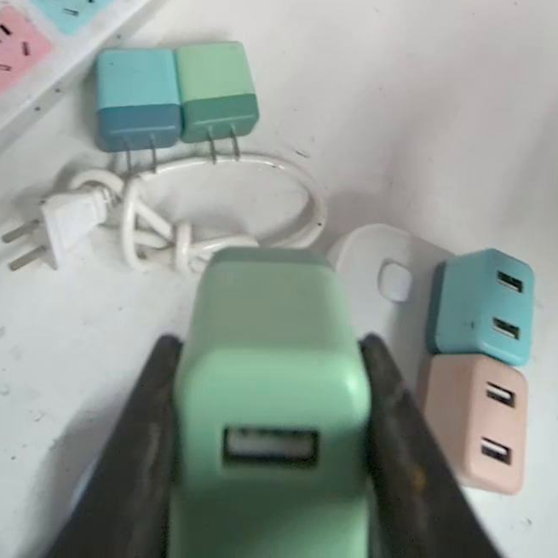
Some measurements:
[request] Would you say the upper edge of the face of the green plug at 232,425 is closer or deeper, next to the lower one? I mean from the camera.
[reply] Closer
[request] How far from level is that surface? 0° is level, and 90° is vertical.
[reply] 32 degrees
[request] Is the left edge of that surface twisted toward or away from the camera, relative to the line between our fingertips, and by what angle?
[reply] 1 degree away from the camera
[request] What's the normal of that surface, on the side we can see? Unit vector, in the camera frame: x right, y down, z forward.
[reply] [0.01, 0.35, -0.94]
